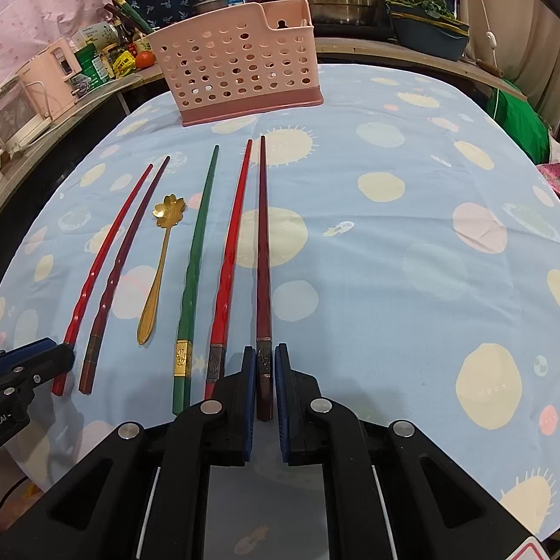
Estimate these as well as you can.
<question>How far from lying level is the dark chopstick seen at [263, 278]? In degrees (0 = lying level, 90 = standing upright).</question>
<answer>1°</answer>
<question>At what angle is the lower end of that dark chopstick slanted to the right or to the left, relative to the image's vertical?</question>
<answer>right by 1°</answer>
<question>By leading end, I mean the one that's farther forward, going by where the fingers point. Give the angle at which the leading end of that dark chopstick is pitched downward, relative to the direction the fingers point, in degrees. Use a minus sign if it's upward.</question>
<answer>-45</answer>
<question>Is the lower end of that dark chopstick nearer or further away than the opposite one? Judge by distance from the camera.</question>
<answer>nearer</answer>
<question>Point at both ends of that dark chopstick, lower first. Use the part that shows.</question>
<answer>[265, 421] and [262, 135]</answer>
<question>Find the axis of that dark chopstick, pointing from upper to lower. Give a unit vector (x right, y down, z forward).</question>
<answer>[0.04, 0.84, -0.54]</answer>
